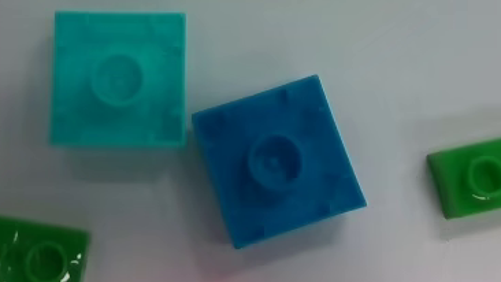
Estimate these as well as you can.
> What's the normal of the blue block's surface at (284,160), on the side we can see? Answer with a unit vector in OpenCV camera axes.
[0.10, -0.10, -0.99]
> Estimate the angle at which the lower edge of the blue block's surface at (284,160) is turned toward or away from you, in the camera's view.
toward by 4 degrees
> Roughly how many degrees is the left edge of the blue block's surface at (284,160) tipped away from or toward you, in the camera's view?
toward by 8 degrees
